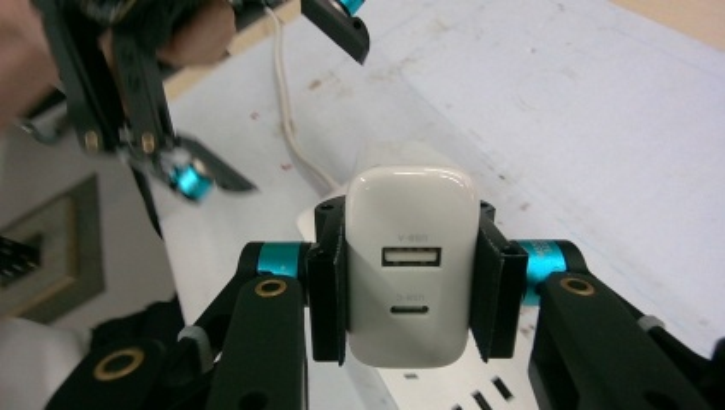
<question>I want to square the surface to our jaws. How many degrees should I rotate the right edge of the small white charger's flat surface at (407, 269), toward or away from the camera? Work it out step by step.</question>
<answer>Normal (right, down, forward): [-0.02, 0.25, -0.97]
Line between the fingertips: [1.00, 0.01, 0.01]
Result: Turn it away from the camera by 1 deg</answer>
